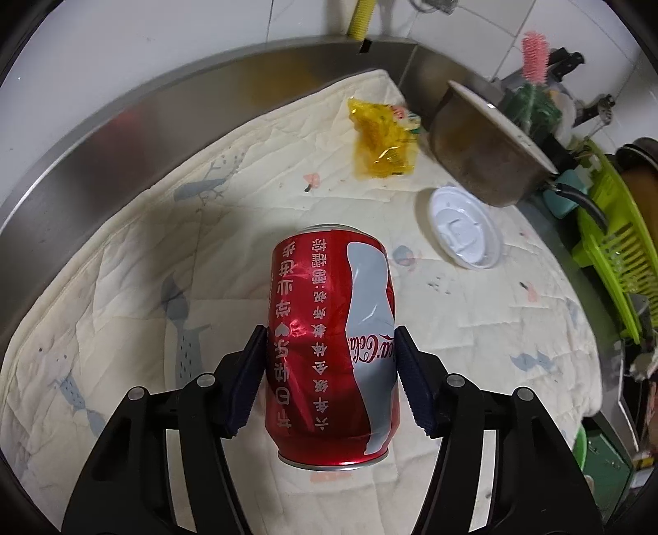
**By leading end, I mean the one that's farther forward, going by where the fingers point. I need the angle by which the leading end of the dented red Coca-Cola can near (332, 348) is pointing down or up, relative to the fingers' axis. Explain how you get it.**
Ends: upper (332, 224); lower (332, 470)
Axis, lower to upper (right, down, forward): x=0.01, y=-0.93, z=0.36
Fingers: x=0.00, y=-0.27, z=0.96
Result: Up by 53°.

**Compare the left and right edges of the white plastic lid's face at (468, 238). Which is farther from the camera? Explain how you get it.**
Normal (right, down, forward): x=0.19, y=-0.44, z=-0.88
Result: Right.

